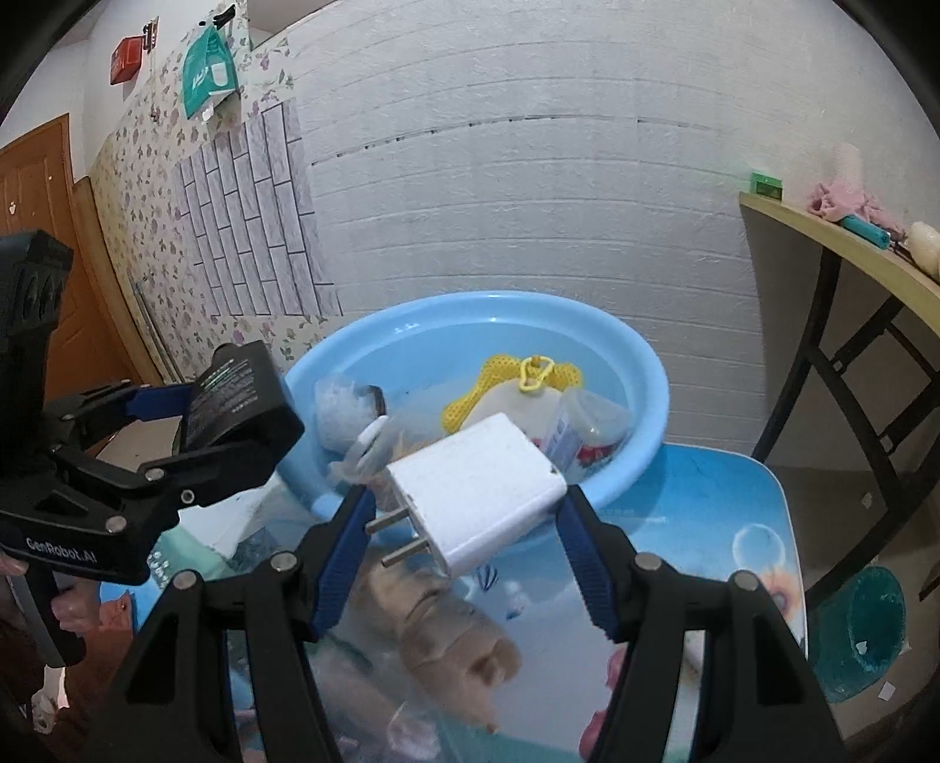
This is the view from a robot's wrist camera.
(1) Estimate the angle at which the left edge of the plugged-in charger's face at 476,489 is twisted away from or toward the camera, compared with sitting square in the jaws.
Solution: 0°.
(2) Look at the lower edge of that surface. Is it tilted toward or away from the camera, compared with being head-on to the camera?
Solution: Toward.
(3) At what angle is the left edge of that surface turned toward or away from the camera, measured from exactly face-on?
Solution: Toward by 2°.
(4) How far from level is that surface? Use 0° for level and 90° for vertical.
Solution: 13°.
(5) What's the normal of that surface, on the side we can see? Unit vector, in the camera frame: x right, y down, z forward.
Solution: [0.01, -0.72, -0.69]
